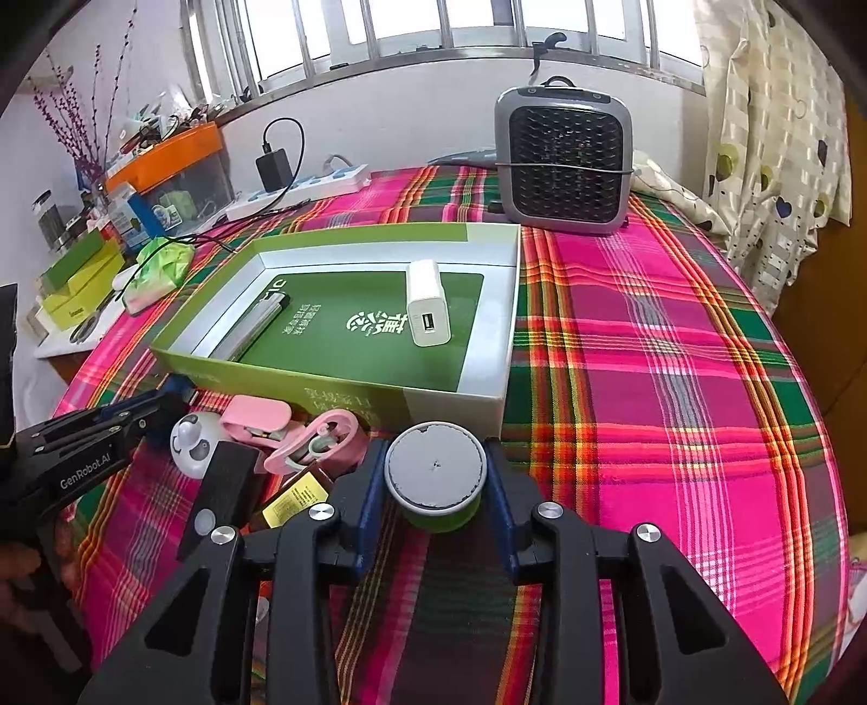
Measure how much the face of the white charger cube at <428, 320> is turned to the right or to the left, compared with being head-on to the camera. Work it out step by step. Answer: Normal (right, down, forward): x=-0.05, y=0.69, z=-0.72
Result: left by 4°
